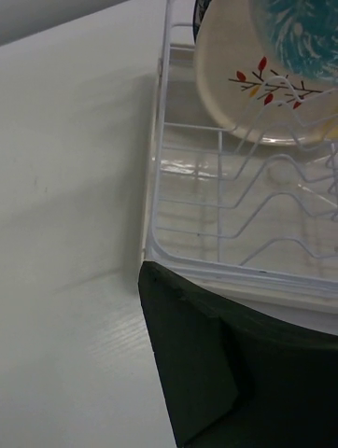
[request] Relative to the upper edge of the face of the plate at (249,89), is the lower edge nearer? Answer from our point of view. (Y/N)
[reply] N
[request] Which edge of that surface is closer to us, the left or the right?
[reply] The left edge.
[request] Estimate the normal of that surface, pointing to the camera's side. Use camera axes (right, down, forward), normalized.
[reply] x=0.08, y=0.69, z=-0.72
